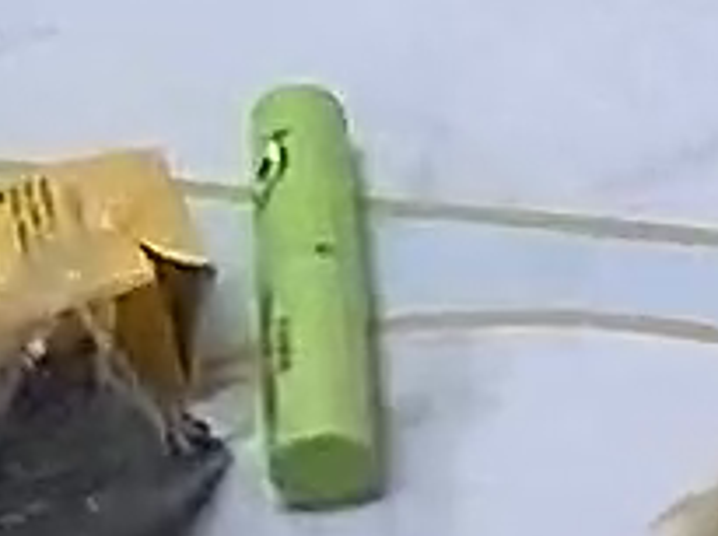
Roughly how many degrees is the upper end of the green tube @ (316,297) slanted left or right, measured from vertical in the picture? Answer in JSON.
{"direction": "left", "degrees": 3}
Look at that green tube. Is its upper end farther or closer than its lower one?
Farther.
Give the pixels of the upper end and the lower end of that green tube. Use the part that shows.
(307,85) and (325,509)
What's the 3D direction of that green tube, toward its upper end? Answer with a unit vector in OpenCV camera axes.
[-0.04, -0.70, 0.71]
